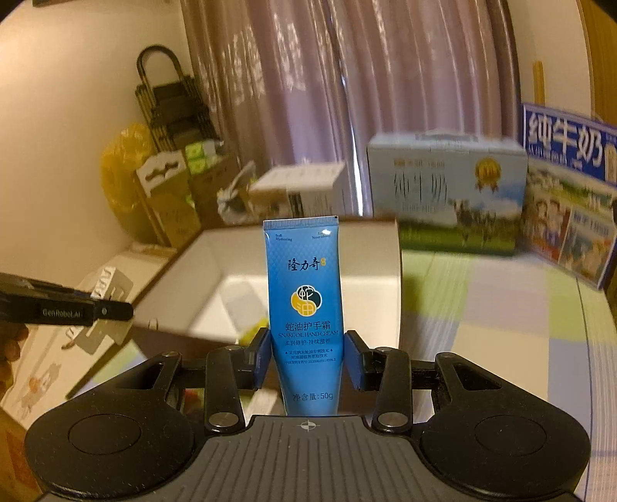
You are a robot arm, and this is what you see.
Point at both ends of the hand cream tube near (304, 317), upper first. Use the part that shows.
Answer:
(300, 217) and (308, 416)
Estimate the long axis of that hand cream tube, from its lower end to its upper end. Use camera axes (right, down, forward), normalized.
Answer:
(-0.04, -0.98, 0.18)
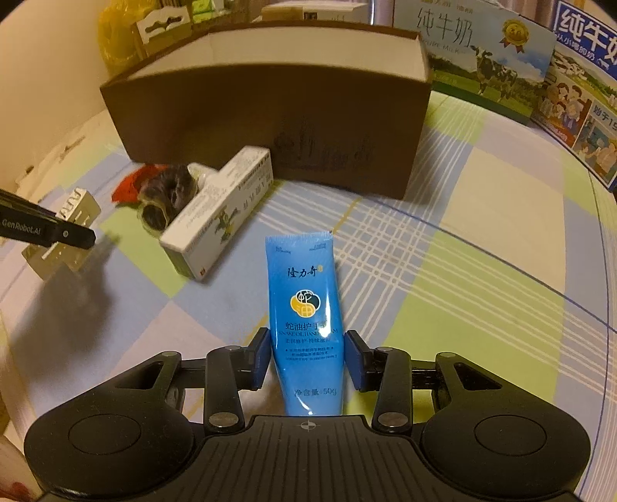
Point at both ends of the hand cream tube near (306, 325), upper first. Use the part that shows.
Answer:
(300, 233) and (312, 417)
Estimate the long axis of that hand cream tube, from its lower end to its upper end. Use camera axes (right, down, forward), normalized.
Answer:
(-0.07, -0.88, 0.48)
